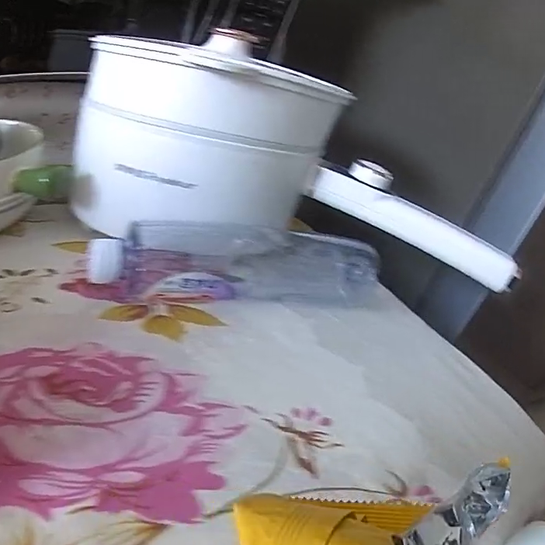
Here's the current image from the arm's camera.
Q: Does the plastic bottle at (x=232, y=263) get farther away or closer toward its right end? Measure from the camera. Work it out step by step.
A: Ends: right (x=377, y=277); left (x=87, y=264)
Axis, left to right (right, down, forward): x=0.81, y=0.05, z=0.59
Result: Farther away
